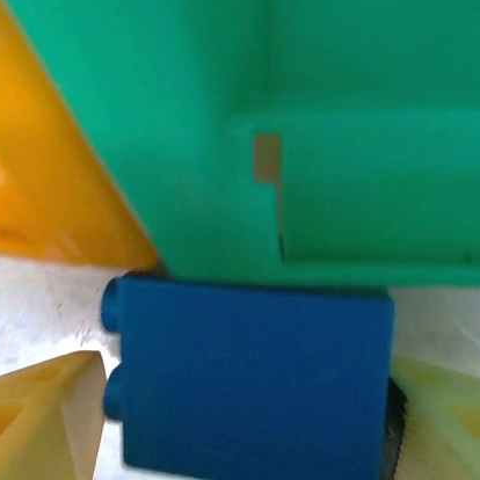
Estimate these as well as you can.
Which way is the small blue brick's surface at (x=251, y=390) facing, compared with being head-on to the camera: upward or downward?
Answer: Downward
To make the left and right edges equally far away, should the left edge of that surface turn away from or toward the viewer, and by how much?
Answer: Turn it 7° toward the viewer
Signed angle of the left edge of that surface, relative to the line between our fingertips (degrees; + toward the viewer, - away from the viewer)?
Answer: -8
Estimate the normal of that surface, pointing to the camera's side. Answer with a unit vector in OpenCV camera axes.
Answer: x=-0.12, y=0.20, z=-0.97
